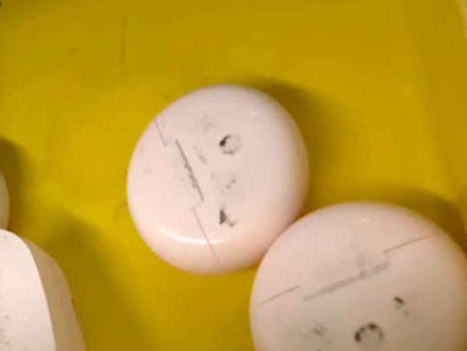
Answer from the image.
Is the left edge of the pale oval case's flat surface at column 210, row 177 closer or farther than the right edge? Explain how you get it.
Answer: Normal (right, down, forward): x=-0.20, y=-0.39, z=-0.90
Result: Farther
